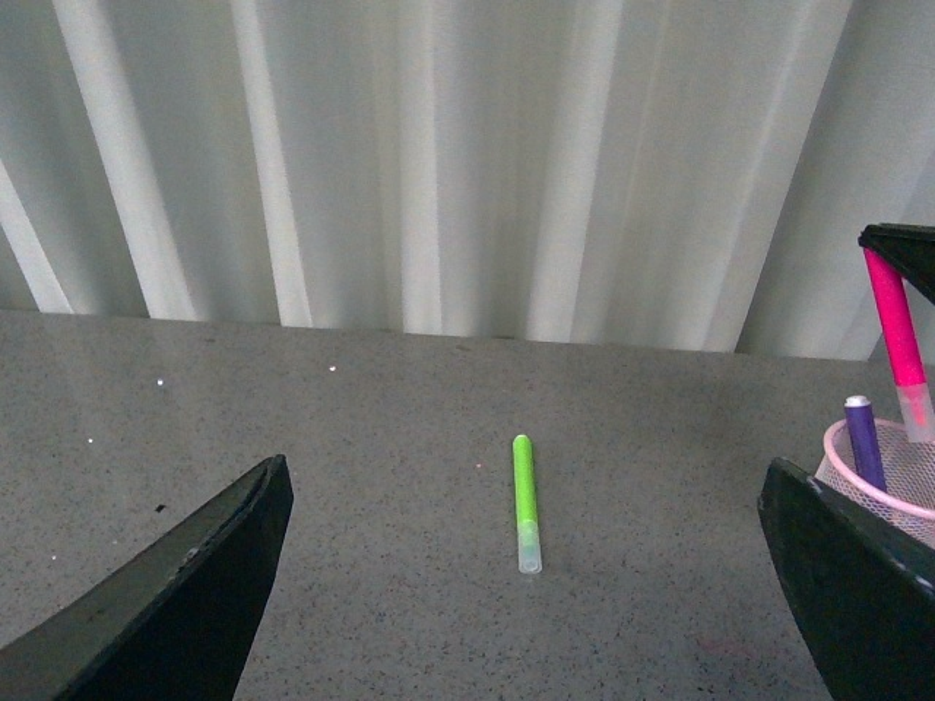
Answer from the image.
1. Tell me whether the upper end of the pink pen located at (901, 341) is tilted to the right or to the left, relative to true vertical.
left
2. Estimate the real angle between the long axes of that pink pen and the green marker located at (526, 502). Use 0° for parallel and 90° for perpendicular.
67°
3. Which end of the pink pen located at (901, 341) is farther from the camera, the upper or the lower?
lower
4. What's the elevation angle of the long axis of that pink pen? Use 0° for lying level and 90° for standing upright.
58°
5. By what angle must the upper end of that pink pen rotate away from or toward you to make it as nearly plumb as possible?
0°
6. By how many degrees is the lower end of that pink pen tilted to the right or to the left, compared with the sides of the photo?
right by 15°
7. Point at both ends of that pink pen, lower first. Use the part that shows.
(927, 440) and (875, 245)
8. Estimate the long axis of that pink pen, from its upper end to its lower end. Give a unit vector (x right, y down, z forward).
x=0.36, y=0.92, z=0.14
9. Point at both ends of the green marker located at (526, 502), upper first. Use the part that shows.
(521, 435) and (530, 573)
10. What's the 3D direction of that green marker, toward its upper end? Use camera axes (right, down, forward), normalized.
x=0.03, y=-0.55, z=0.83
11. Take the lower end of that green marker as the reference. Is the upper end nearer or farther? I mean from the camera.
farther
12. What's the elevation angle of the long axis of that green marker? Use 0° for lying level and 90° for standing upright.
3°
